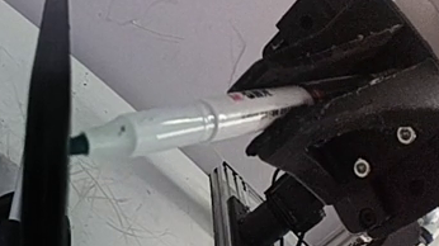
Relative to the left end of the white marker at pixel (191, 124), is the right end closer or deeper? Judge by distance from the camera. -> Deeper.
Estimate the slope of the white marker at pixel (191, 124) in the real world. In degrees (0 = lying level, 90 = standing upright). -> 28°.
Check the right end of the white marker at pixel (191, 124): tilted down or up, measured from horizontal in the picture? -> Up.
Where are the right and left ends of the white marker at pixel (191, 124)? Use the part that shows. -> (313, 94) and (70, 153)
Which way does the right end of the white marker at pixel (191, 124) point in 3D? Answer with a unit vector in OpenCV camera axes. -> [0.68, -0.17, 0.71]
